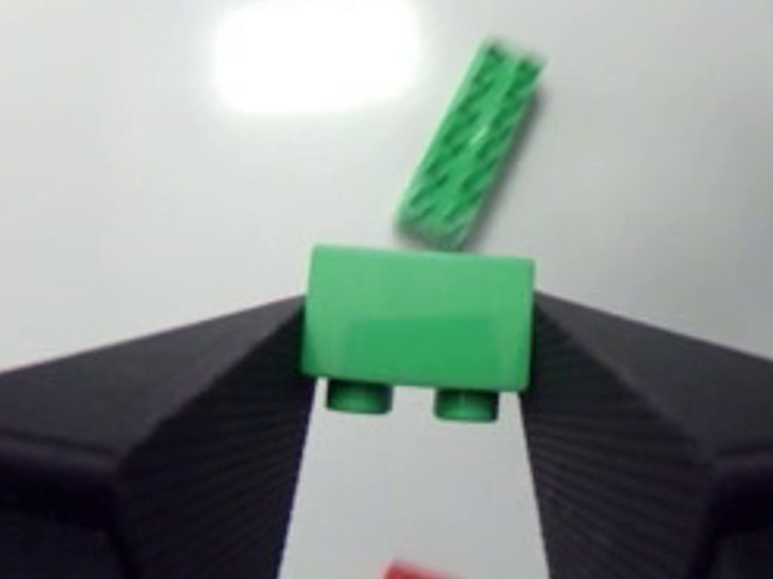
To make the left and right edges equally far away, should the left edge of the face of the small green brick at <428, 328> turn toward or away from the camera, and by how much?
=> turn it toward the camera by 2 degrees
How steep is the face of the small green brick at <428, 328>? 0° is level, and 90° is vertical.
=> 9 degrees
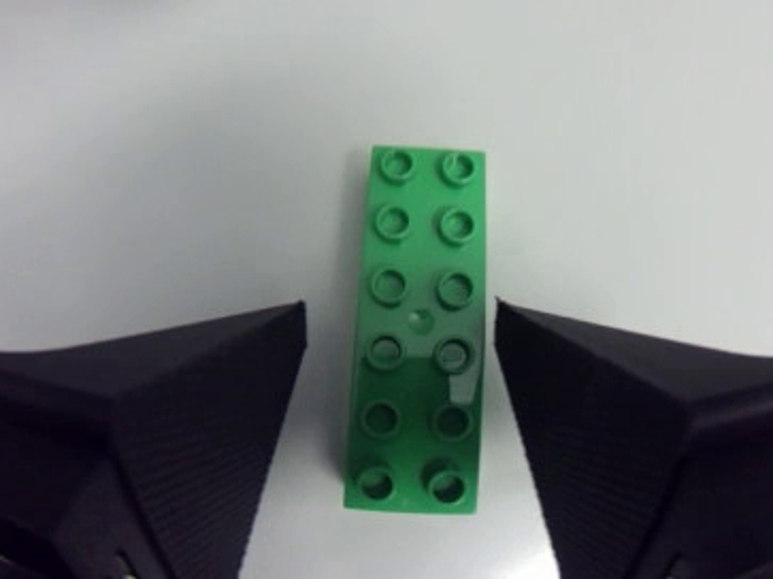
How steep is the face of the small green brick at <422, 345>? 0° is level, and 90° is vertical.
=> 1 degree
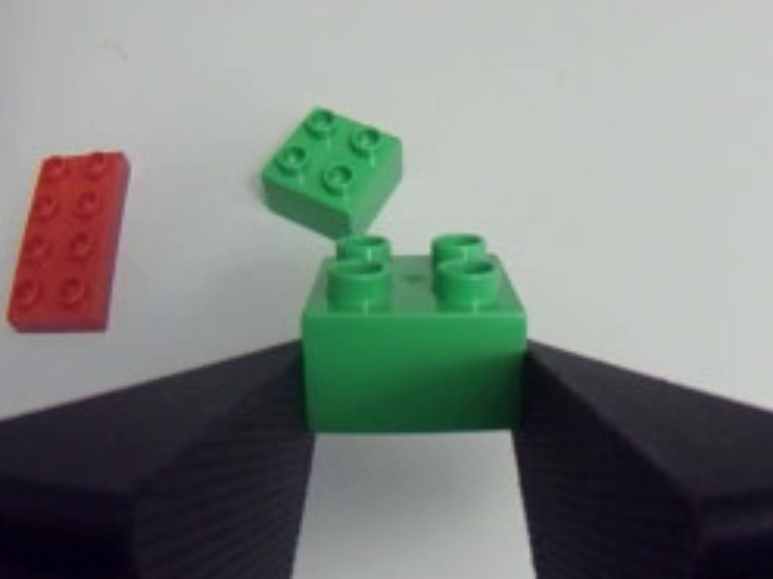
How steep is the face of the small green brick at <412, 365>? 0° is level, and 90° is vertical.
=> 49 degrees
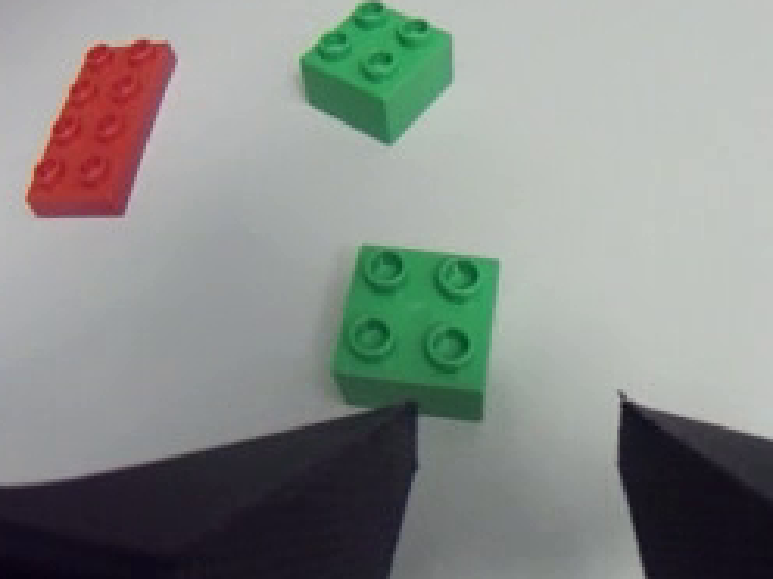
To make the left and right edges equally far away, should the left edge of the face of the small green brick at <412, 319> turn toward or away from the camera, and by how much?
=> turn it toward the camera by 5 degrees
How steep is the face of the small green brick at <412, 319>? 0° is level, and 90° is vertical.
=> 0 degrees
